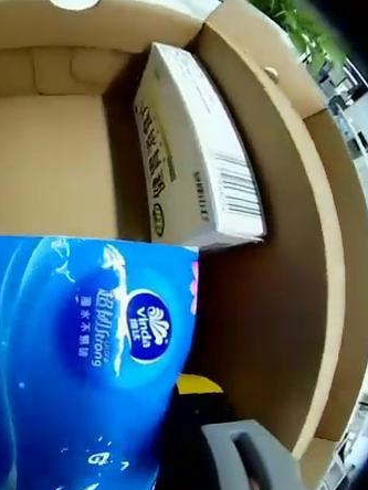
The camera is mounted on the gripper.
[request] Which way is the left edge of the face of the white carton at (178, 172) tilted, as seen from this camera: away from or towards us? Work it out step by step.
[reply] Normal (right, down, forward): x=-0.86, y=-0.03, z=-0.52
Result: away
